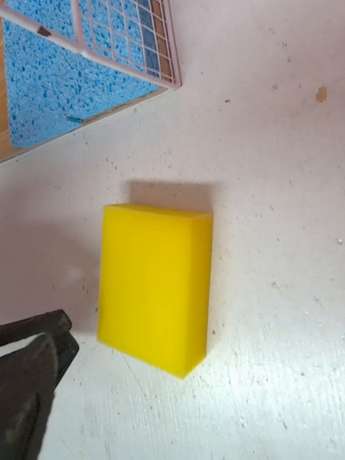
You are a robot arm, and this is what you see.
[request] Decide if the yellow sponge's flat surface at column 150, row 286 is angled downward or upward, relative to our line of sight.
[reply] downward
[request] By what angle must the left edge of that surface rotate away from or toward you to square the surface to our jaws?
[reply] turn it toward me by 30°
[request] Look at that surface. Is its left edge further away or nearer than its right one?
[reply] further away
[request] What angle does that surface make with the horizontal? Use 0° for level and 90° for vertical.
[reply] 1°
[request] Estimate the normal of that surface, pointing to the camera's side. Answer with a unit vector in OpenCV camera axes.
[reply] x=-0.58, y=0.12, z=-0.81
